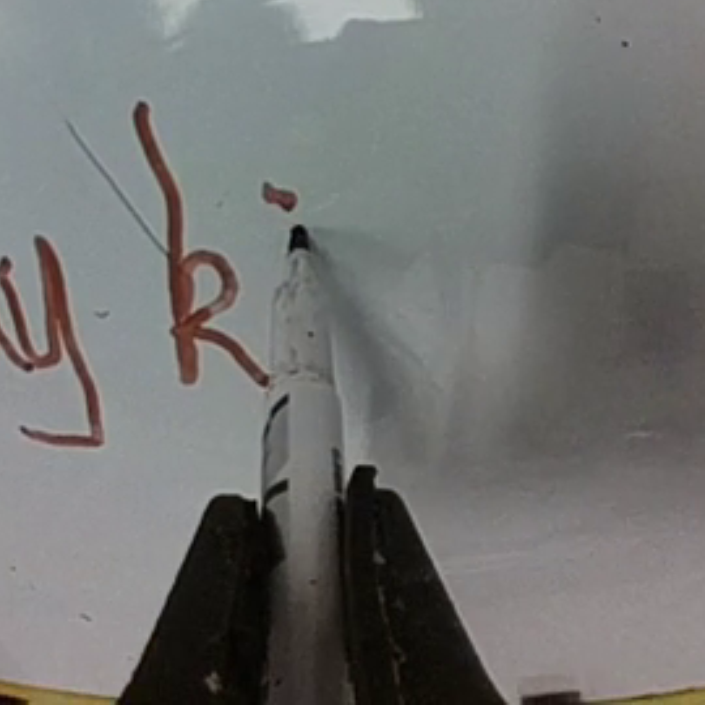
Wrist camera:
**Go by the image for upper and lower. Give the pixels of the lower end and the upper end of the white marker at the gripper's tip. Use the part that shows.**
(305, 704) and (299, 228)

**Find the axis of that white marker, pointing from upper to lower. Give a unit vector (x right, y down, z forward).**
[0.06, 0.51, -0.86]

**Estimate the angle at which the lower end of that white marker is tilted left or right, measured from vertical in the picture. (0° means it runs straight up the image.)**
right by 1°

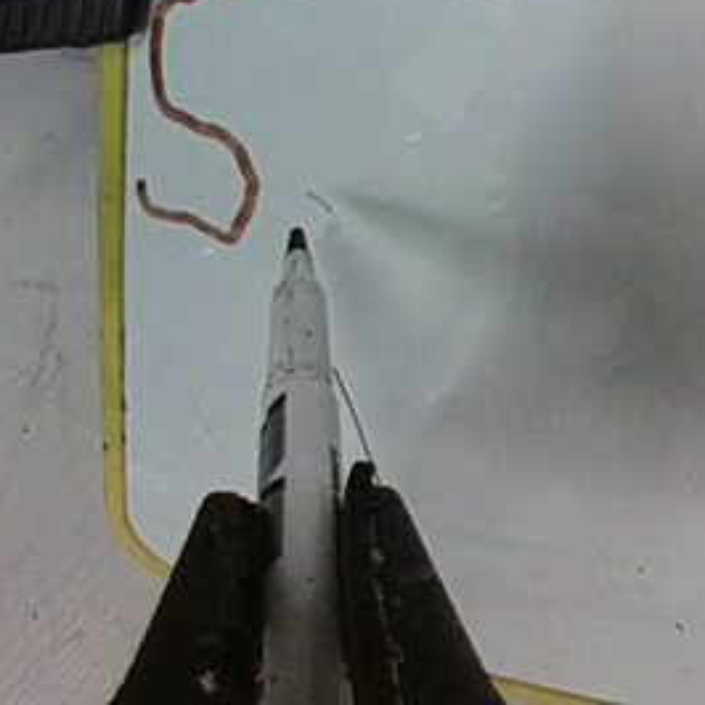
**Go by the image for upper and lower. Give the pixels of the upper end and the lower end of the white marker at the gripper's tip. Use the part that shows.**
(299, 229) and (304, 704)

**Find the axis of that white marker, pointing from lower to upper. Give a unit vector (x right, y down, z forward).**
[-0.06, -0.61, 0.79]

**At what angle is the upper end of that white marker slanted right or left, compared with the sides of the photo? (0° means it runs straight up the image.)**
left by 1°

